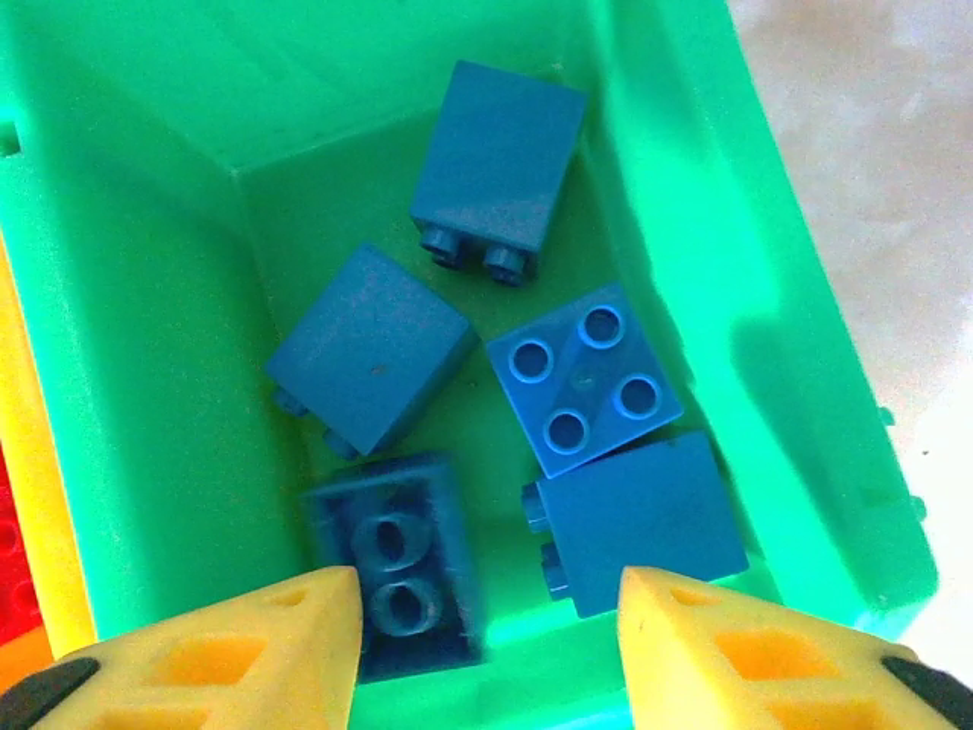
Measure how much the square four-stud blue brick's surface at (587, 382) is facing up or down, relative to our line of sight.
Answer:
1 degree up
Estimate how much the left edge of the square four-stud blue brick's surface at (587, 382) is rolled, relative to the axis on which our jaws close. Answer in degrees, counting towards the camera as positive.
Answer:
-5
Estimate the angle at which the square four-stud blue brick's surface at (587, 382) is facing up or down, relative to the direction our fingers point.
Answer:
28 degrees up
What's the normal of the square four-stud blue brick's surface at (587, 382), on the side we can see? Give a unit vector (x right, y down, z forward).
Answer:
[-0.09, -0.04, -0.99]
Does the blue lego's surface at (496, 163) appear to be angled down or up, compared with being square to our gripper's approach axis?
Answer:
Up
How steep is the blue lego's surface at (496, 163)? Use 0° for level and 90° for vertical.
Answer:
3 degrees
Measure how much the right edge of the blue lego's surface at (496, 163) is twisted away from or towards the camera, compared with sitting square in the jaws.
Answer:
5 degrees towards
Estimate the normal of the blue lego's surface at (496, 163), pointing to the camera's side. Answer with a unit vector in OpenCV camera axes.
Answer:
[-0.09, -0.05, -0.99]
